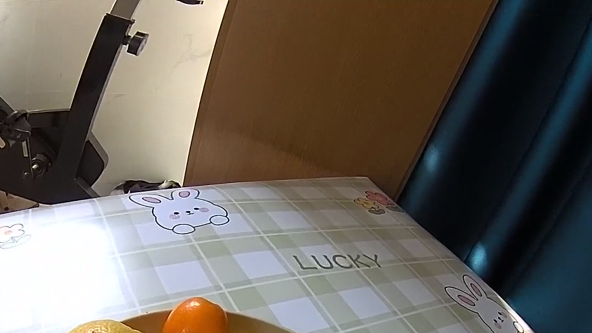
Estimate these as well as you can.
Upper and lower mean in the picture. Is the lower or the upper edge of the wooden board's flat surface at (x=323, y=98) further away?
Lower
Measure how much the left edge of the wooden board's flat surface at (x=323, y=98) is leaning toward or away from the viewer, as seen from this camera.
6 degrees toward
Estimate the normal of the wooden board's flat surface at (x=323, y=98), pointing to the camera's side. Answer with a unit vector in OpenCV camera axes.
(0.05, 0.40, -0.91)
